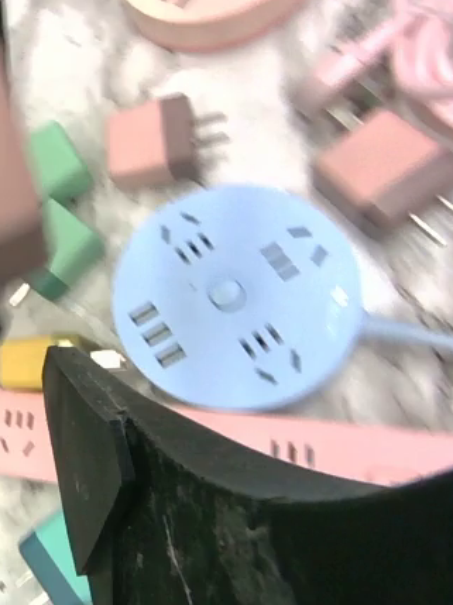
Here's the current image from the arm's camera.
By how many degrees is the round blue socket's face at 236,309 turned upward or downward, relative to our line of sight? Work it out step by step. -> Normal (right, down, forward): (-0.10, -0.21, -0.97)
Result: 12 deg upward.
